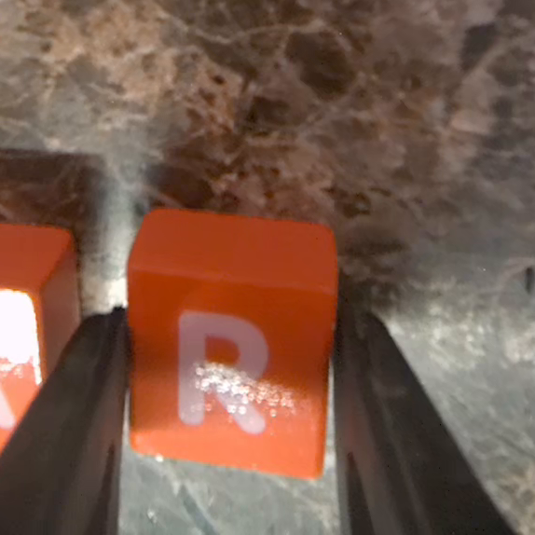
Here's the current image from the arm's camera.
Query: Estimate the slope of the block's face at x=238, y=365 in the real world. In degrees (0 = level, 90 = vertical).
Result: 1 degree
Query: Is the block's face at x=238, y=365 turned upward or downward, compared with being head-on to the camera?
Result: Down
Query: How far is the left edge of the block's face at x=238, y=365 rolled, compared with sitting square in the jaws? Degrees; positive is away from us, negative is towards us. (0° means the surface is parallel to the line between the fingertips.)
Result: 8
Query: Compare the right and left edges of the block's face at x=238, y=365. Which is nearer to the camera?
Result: Right
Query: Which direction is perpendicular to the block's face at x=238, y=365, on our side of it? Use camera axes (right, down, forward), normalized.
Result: x=-0.09, y=0.59, z=-0.80
